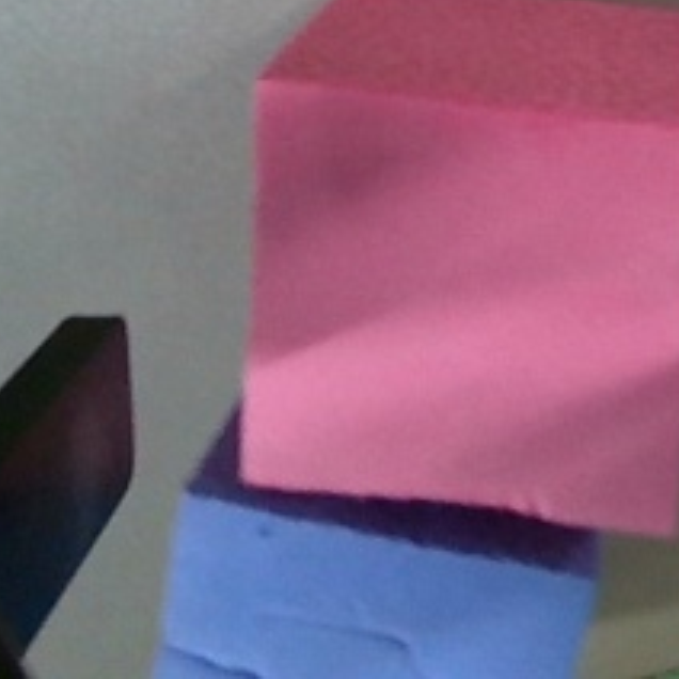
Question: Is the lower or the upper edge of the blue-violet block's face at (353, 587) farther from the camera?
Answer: the lower edge

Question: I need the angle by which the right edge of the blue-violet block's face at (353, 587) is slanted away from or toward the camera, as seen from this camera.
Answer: 16 deg toward the camera

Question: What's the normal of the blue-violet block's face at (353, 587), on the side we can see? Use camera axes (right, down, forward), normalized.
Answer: [-0.24, 0.48, -0.84]

